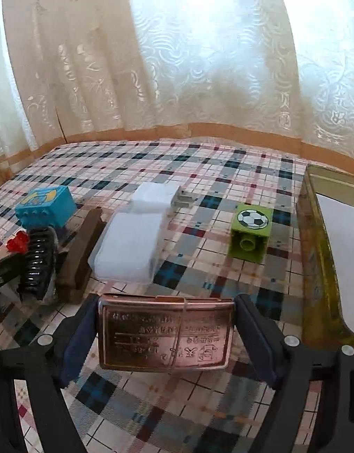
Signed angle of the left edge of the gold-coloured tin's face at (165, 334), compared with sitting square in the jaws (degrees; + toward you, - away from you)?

5

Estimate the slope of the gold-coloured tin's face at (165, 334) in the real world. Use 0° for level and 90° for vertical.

35°

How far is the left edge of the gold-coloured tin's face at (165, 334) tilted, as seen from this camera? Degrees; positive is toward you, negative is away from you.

5

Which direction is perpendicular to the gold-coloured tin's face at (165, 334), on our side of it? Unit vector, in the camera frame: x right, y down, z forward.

x=0.14, y=-0.27, z=-0.95

